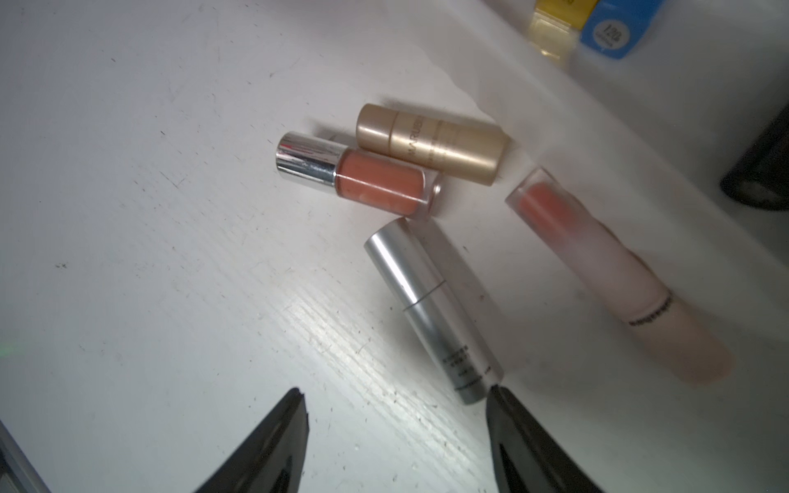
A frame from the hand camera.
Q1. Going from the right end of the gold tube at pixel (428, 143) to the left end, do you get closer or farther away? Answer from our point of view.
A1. Farther away

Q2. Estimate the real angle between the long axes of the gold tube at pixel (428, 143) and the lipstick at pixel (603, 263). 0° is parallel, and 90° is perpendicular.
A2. 27 deg

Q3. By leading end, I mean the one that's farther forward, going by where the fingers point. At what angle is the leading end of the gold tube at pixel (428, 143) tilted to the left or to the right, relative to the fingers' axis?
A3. To the left by 70 deg

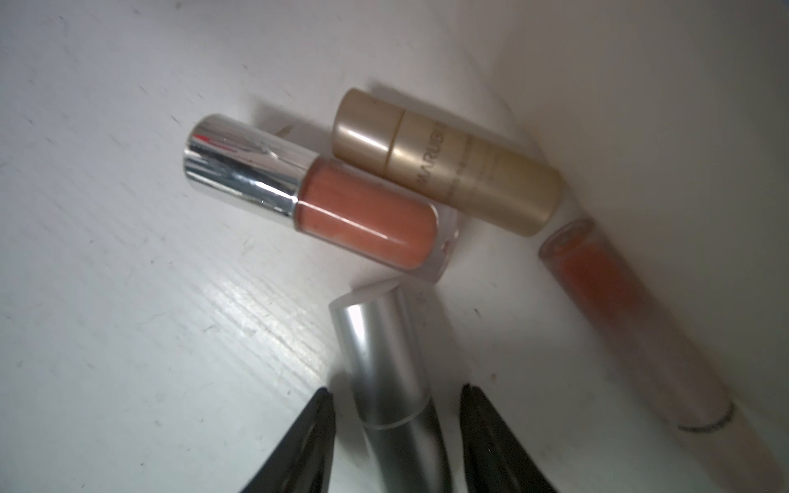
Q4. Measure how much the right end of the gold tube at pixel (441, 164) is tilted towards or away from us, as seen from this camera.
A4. Away from us by 3 deg

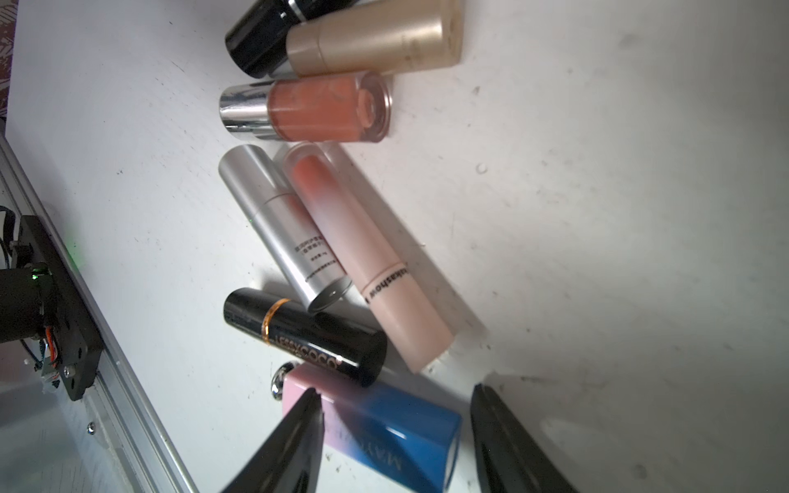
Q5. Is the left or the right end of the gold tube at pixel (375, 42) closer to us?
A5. The right end

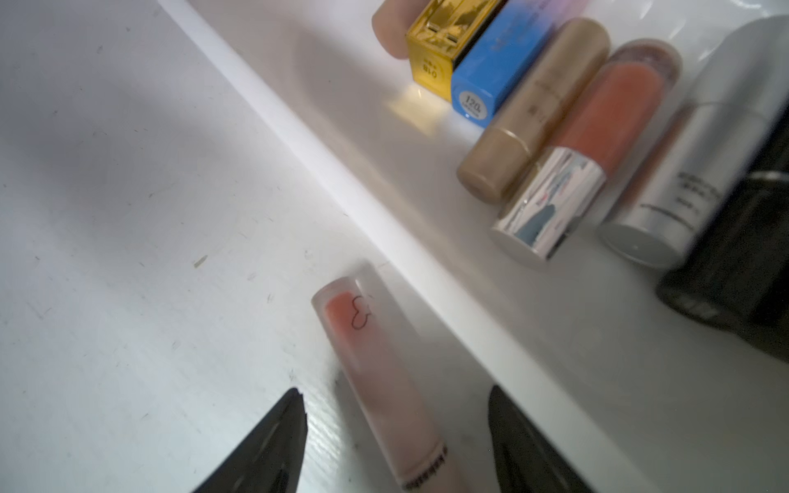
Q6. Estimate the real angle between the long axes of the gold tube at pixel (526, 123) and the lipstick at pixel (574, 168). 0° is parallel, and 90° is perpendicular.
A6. 5 deg

